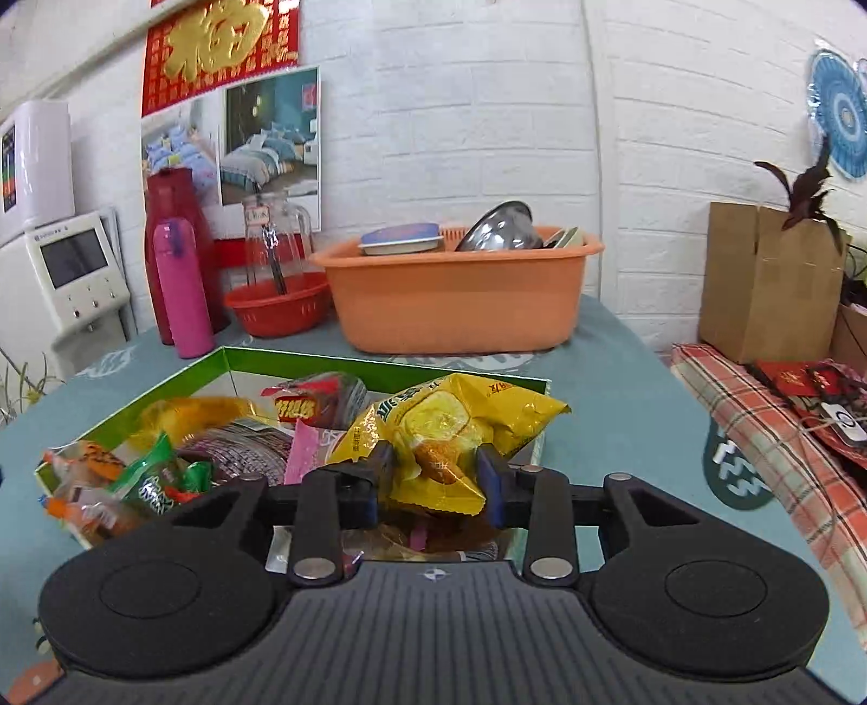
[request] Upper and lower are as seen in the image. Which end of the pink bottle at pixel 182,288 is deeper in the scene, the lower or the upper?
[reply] lower
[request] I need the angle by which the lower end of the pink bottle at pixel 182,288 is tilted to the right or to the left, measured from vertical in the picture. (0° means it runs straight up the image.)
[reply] 12° right
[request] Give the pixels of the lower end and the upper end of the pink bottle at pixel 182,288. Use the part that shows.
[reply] 199,356 and 170,218
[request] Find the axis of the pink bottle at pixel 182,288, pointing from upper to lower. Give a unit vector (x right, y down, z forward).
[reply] (0.05, 0.91, 0.41)
